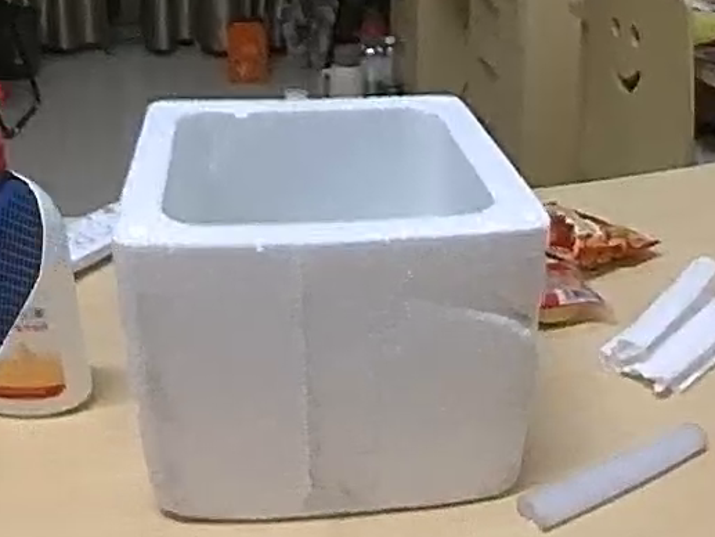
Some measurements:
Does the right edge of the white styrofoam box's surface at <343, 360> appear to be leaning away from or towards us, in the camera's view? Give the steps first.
Normal (right, down, forward): (0.14, 0.50, -0.86)
Result: away
